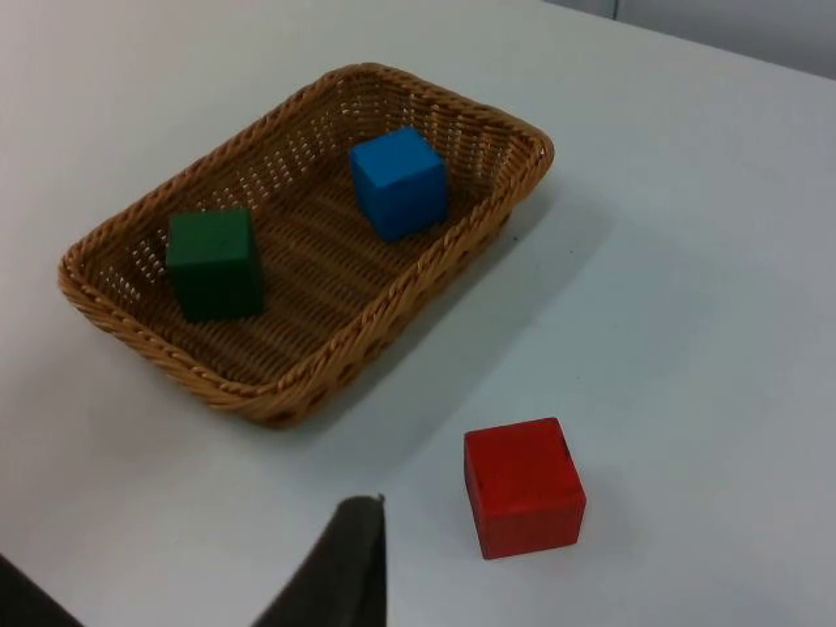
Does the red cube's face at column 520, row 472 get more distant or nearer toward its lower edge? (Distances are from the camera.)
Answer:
Nearer.
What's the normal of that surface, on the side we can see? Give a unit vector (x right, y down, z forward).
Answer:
x=-0.06, y=-0.67, z=-0.74
